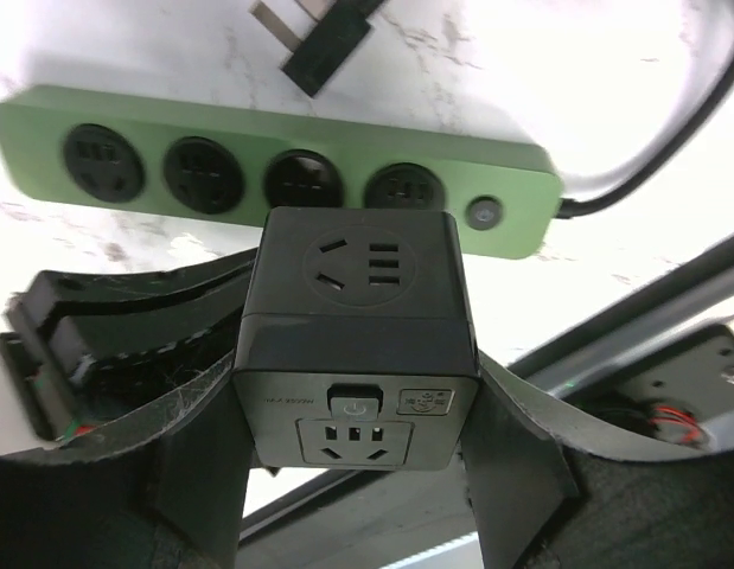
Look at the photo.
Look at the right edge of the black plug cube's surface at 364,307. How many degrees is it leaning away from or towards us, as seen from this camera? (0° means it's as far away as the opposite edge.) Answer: away by 4 deg
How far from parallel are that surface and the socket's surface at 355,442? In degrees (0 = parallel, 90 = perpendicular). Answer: 84 deg
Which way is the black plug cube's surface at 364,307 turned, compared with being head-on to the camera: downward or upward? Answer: up
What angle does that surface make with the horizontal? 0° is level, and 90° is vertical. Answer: 77 deg
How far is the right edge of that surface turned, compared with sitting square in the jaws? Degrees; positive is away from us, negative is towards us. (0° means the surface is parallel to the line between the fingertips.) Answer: 3
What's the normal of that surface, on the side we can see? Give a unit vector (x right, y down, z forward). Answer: x=0.06, y=-0.65, z=-0.76
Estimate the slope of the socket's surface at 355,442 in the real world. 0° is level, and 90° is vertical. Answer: 8 deg
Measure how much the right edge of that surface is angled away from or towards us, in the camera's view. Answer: towards by 3 deg
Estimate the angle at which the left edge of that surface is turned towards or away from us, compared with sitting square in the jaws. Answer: away by 1 deg
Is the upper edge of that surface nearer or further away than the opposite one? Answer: nearer
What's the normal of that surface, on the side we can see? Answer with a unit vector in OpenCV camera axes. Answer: x=-0.01, y=0.69, z=-0.72
